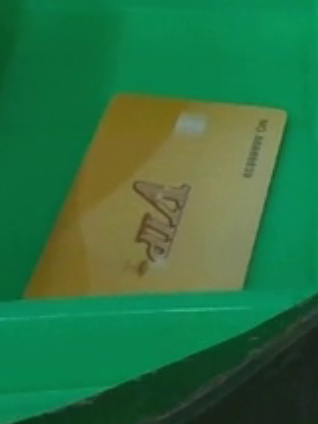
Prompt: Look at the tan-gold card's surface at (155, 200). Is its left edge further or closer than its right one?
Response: further

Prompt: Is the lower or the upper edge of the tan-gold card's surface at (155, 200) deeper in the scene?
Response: upper

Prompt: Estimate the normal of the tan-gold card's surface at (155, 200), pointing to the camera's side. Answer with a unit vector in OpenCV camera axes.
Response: x=-0.17, y=-0.60, z=-0.78

